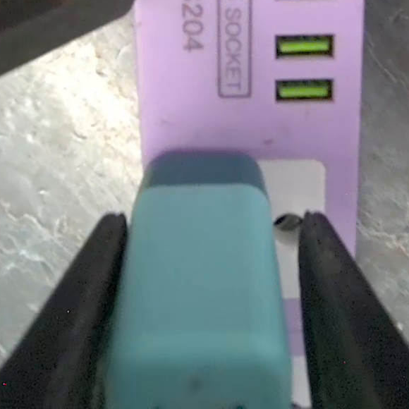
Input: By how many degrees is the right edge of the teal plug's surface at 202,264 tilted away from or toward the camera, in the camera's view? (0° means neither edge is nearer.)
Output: toward the camera by 1°
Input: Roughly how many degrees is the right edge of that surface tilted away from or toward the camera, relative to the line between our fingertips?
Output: 0°
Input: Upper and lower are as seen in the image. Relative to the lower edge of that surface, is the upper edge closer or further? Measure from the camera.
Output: further
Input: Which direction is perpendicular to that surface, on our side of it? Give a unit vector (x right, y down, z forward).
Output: (-0.01, -0.79, -0.61)
